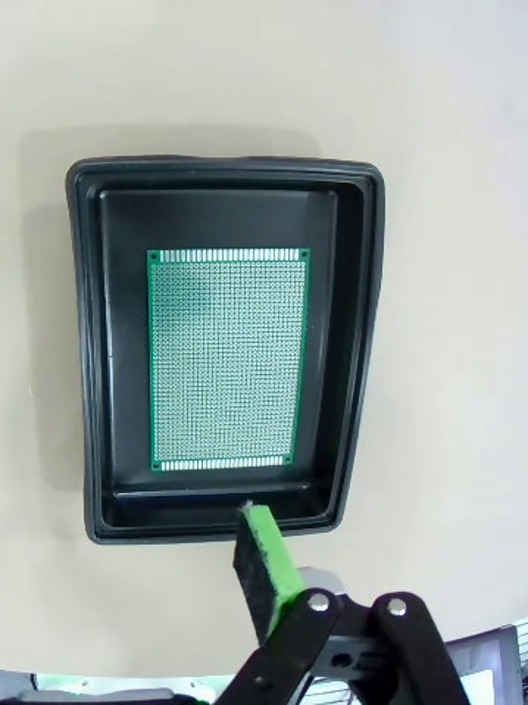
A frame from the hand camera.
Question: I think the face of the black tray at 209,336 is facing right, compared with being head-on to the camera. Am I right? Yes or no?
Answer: Yes.

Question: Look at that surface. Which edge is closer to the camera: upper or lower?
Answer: Upper.

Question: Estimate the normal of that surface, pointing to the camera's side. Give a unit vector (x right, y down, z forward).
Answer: [0.25, 0.34, -0.91]

